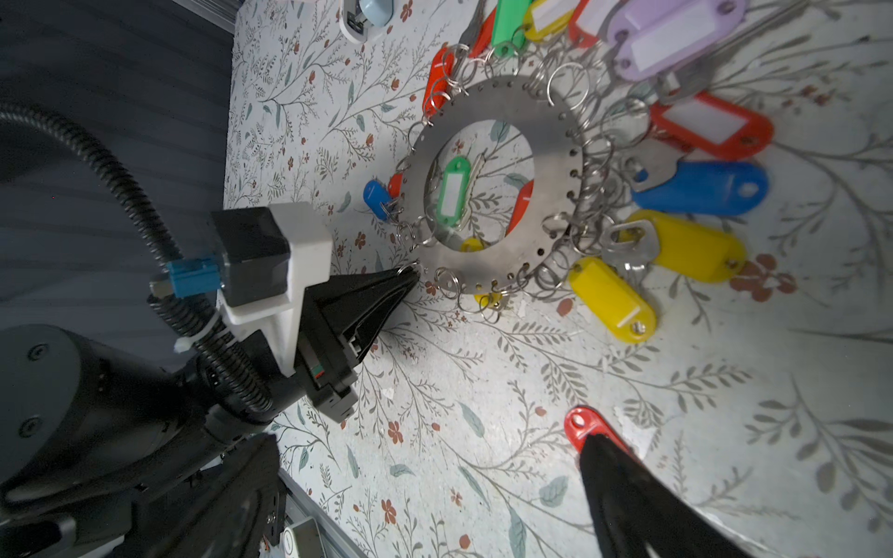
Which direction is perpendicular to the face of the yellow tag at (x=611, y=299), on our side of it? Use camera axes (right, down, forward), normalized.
x=-0.64, y=0.05, z=-0.76
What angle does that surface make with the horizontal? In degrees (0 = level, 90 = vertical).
5 degrees
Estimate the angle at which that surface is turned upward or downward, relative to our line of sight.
downward by 6 degrees
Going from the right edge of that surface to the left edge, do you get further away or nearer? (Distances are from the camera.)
further away
